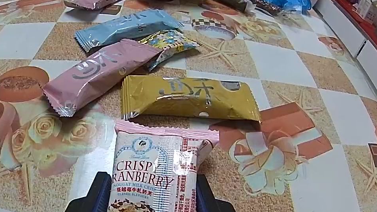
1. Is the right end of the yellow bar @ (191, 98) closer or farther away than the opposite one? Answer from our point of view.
farther away
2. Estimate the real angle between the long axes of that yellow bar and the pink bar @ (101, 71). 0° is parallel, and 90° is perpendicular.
49 degrees
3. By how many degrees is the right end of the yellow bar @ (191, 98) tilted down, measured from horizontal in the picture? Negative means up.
5
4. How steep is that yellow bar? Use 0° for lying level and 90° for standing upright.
3 degrees
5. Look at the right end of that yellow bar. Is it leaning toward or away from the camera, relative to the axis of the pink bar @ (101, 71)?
toward the camera
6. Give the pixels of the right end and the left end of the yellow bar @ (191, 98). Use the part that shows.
(262, 105) and (120, 93)
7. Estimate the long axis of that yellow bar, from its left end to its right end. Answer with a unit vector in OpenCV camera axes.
(0.97, 0.08, 0.25)
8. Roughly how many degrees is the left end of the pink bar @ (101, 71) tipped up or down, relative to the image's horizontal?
32 degrees down
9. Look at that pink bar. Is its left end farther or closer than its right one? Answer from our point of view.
closer
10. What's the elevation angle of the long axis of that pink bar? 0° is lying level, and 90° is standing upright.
1 degree
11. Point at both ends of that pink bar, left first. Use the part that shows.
(50, 105) and (154, 40)
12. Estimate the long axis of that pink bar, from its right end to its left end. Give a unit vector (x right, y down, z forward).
(-0.55, 0.53, -0.64)
